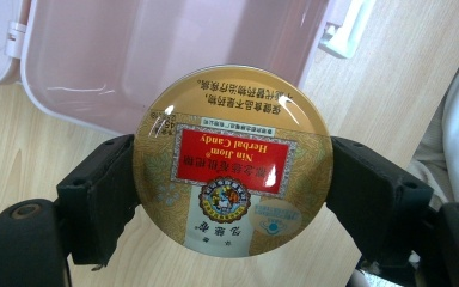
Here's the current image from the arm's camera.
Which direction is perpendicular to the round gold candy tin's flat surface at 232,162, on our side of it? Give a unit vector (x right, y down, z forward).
x=0.04, y=0.21, z=-0.98
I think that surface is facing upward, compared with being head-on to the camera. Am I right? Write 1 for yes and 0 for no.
0
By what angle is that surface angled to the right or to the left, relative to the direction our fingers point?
3° to the left.
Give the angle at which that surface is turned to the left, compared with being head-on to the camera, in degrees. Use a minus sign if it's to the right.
-3
